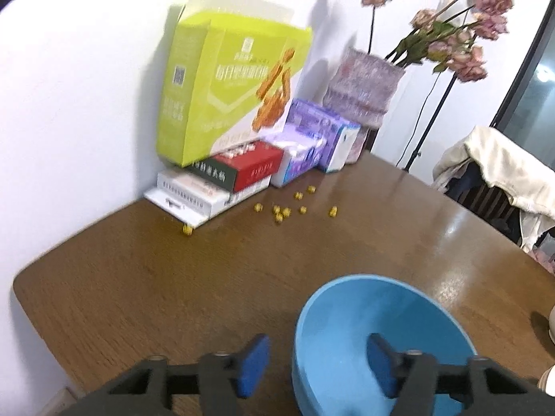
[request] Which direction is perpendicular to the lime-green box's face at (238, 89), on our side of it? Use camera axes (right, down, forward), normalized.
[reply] x=0.80, y=0.50, z=-0.34
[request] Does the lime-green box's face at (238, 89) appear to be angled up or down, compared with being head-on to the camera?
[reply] Down.
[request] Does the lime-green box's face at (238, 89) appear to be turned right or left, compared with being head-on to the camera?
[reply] Right.
